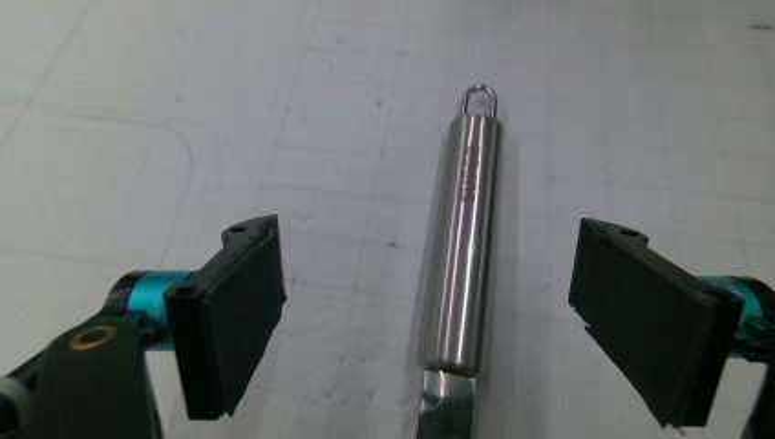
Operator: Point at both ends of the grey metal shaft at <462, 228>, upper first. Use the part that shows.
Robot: <477, 84> and <447, 372>
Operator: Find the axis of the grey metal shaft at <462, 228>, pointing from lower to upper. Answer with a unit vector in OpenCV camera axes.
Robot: [0.17, -0.91, 0.38]
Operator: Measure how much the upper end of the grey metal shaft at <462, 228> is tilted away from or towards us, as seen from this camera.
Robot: 26 deg away
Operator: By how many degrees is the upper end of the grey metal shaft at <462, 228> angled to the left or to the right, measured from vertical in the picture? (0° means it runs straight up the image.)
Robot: 6 deg right
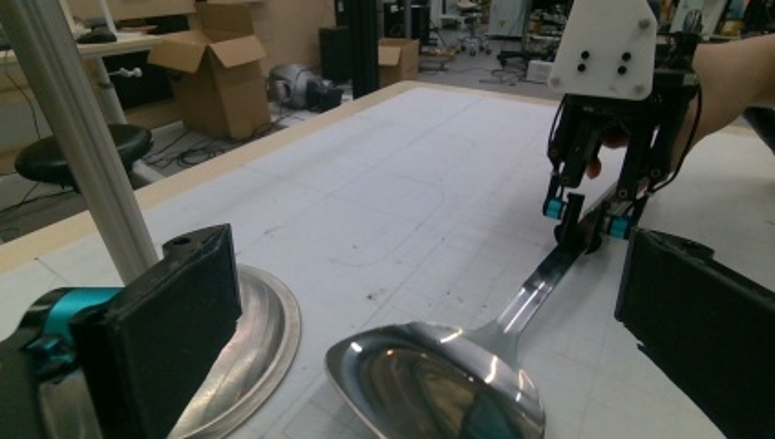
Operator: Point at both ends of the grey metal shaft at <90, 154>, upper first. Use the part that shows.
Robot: <23, 0> and <141, 277>
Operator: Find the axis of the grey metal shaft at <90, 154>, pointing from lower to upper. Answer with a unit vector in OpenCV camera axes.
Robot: [-0.03, -0.87, -0.49]
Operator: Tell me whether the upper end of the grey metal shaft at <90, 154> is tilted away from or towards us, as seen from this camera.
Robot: towards
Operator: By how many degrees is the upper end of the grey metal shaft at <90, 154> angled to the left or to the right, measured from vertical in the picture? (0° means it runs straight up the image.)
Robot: 23 deg left
